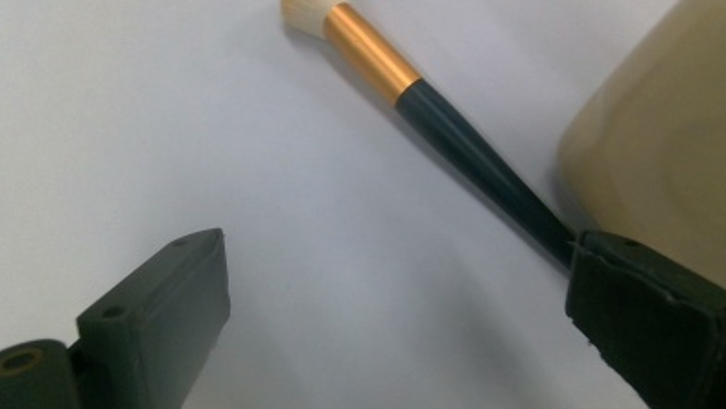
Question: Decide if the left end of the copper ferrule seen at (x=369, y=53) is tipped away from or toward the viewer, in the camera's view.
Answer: away from the viewer

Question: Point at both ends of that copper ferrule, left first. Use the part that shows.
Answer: (x=327, y=14) and (x=409, y=90)

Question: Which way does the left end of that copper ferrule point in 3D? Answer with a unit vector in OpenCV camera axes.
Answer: [-0.68, -0.71, 0.19]

